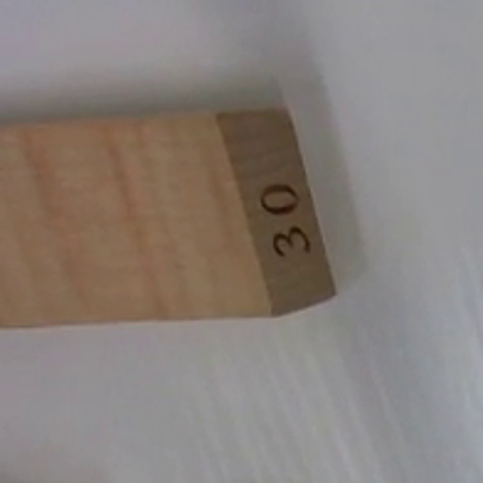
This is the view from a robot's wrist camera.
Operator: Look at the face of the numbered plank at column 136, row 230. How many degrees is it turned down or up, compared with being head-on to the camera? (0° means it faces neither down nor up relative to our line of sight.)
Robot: 13° down
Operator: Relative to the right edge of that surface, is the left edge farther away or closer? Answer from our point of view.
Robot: farther away
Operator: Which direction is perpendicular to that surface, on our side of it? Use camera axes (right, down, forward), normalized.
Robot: x=-0.60, y=0.16, z=-0.78
